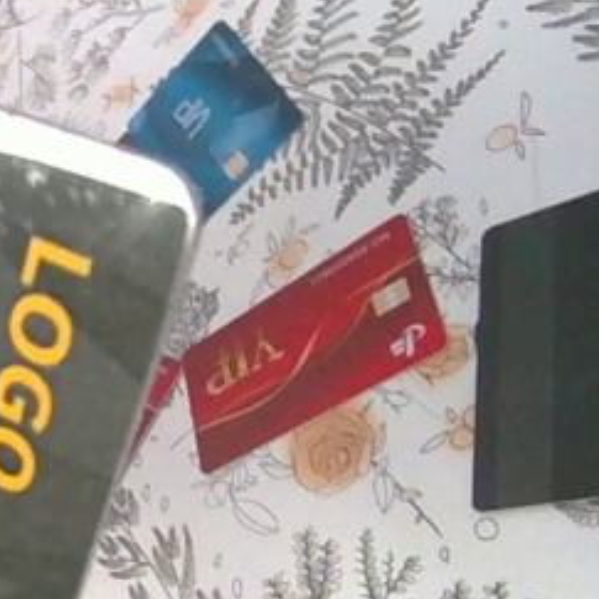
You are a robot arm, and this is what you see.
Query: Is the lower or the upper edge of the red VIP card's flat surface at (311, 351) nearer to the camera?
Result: the lower edge
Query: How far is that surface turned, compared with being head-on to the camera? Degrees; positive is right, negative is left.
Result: -39
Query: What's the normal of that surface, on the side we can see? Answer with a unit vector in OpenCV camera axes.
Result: (-0.59, -0.41, -0.69)
